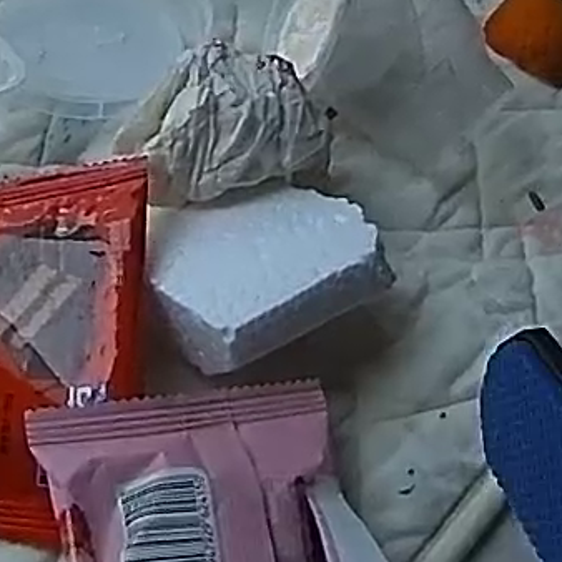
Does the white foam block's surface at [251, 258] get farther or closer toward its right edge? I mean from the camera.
Closer.
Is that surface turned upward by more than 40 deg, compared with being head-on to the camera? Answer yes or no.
Yes.
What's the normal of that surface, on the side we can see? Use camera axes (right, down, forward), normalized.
(-0.10, -0.79, -0.61)
